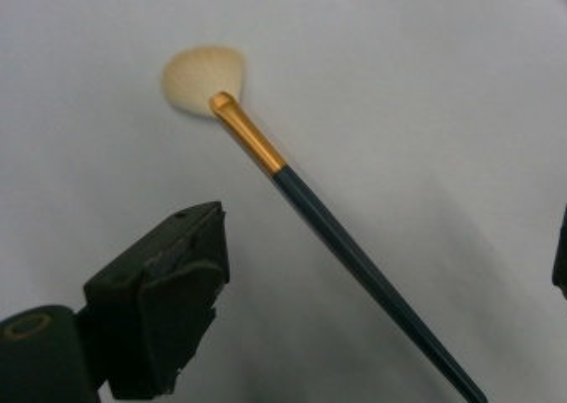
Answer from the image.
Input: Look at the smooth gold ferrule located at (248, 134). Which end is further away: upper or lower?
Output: upper
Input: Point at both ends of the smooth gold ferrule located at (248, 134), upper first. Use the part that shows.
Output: (214, 95) and (279, 170)
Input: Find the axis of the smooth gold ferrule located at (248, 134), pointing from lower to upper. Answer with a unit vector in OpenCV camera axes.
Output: [-0.65, -0.75, 0.14]
